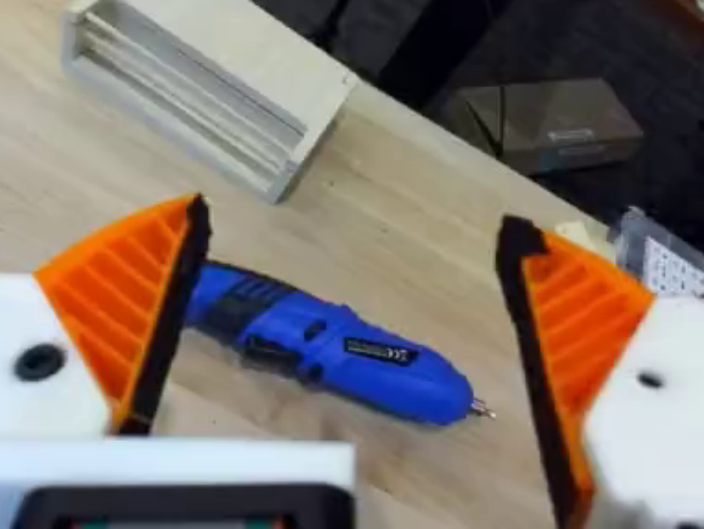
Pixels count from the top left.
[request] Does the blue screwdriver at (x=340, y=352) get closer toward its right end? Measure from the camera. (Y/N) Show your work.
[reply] Ends: right (x=495, y=416); left (x=193, y=290)
Axis, left to right (right, down, forward): (0.90, 0.39, 0.18)
Result: N
